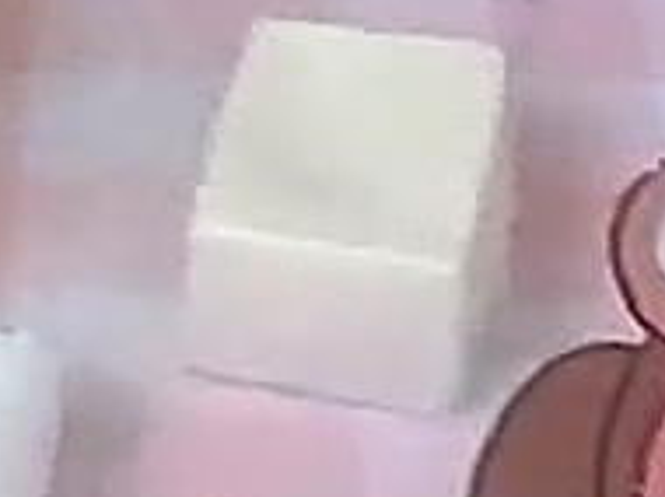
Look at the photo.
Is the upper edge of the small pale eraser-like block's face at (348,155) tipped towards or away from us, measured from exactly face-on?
away

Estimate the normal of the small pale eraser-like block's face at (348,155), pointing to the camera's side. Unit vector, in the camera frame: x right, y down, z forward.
(0.03, -0.73, -0.68)

